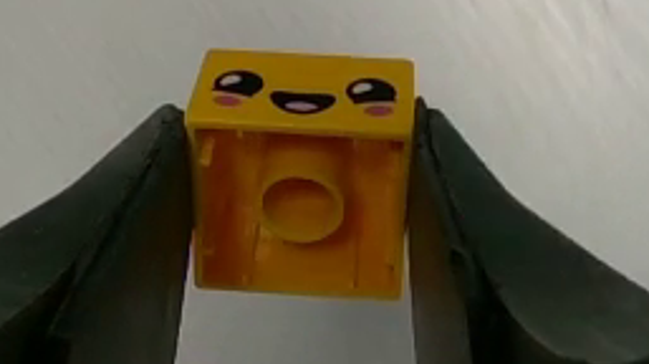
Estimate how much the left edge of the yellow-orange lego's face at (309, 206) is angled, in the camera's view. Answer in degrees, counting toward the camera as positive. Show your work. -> Normal (right, down, forward): x=-0.10, y=0.40, z=-0.91
Result: -7
